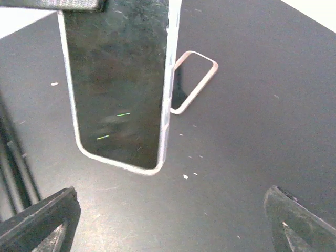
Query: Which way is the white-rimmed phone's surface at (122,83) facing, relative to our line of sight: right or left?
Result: Left
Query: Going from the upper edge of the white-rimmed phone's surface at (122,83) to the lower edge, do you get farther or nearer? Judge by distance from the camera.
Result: Farther
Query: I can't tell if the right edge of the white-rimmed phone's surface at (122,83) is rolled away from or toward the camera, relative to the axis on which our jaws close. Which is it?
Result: Toward
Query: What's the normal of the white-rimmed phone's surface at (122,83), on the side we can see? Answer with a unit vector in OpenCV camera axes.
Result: (-0.27, 0.35, -0.90)
